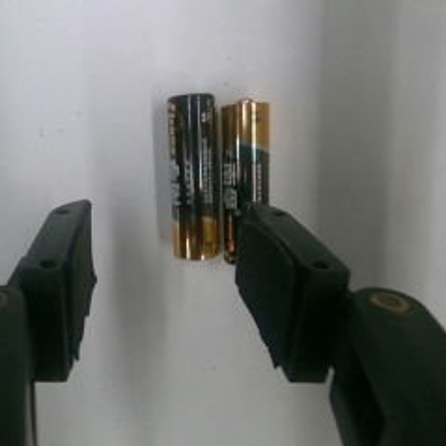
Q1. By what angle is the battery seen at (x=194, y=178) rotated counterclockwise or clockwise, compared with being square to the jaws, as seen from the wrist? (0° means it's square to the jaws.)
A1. 3 deg counterclockwise

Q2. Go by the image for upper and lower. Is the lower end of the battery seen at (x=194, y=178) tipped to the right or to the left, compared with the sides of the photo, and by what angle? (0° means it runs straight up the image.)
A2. 1 deg to the right

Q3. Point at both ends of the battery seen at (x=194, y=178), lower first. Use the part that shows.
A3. (x=196, y=258) and (x=192, y=94)

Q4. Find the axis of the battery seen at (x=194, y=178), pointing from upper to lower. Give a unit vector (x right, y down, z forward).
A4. (0.01, 0.98, 0.19)

